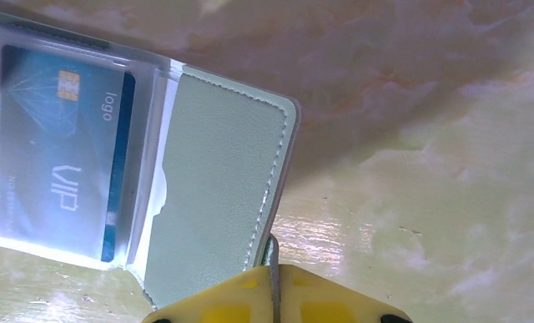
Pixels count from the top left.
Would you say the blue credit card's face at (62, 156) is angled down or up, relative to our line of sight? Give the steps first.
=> Normal (right, down, forward): (-0.04, 0.26, -0.96)
Result: Down.
